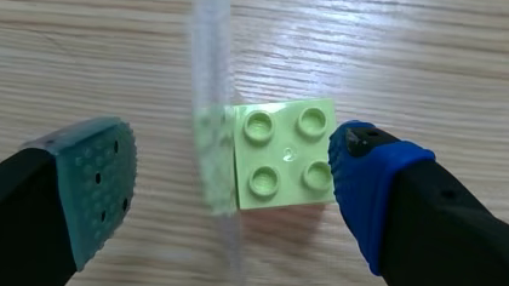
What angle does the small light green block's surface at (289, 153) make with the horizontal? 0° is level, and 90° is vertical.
8 degrees
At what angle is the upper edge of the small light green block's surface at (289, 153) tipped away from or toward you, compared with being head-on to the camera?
0 degrees
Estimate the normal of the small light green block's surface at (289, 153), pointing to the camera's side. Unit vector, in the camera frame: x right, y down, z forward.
x=0.03, y=-0.02, z=-1.00
